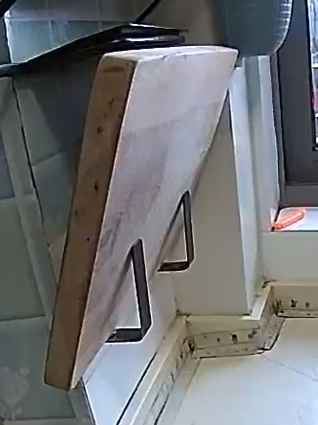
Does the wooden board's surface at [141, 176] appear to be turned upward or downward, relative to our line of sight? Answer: Downward
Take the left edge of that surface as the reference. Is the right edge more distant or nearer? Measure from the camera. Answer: More distant
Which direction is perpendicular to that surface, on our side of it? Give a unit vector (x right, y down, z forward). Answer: (0.93, 0.29, -0.21)
